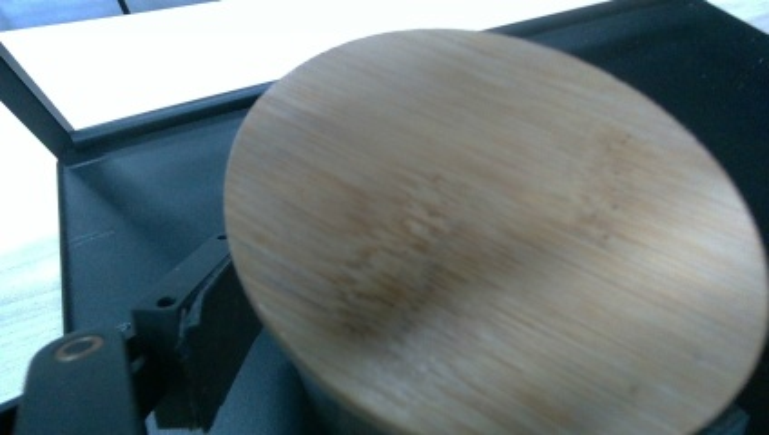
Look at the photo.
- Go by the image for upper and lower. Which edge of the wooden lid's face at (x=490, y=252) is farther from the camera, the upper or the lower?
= the upper edge
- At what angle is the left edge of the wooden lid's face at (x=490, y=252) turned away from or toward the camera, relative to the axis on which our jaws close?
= 4° toward the camera
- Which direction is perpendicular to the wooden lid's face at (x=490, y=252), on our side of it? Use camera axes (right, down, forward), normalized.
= (0.07, -0.58, -0.81)
